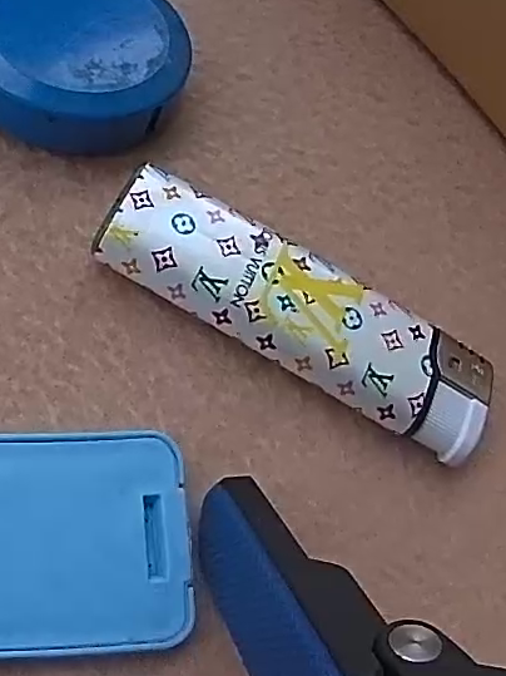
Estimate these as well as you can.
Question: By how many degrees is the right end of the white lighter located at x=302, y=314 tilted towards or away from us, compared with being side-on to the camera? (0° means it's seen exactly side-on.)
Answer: Away from us by 10°

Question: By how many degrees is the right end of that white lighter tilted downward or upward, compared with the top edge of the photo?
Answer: Downward by 30°

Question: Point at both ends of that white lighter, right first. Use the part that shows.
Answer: x=487, y=425 and x=111, y=208

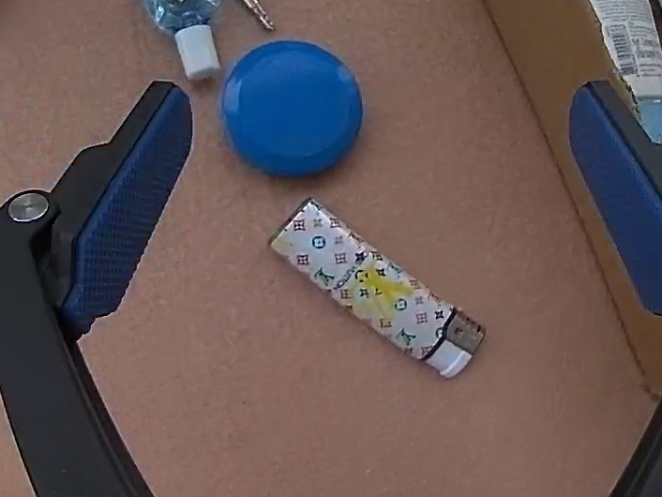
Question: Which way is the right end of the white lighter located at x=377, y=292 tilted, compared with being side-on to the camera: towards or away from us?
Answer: Away from us

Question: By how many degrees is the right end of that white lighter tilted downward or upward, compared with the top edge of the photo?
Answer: Downward by 38°

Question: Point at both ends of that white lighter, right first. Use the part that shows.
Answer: x=470, y=359 and x=288, y=218

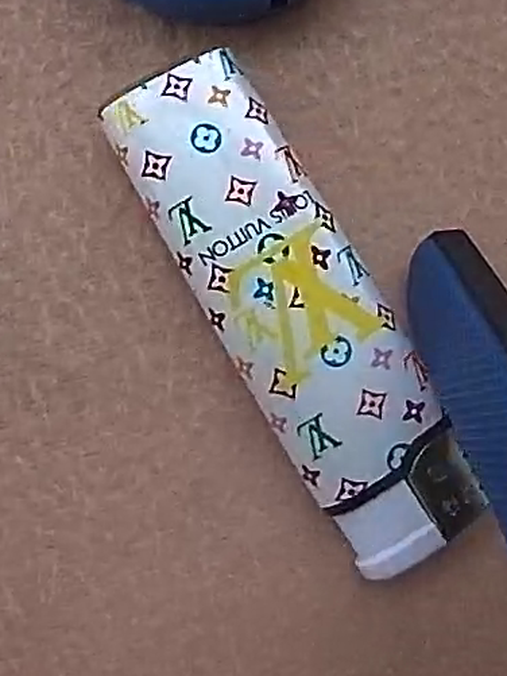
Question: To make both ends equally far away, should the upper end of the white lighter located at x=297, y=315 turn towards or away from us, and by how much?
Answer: Turn it away from us by 4°

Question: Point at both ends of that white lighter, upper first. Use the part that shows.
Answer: x=161, y=72 and x=433, y=555

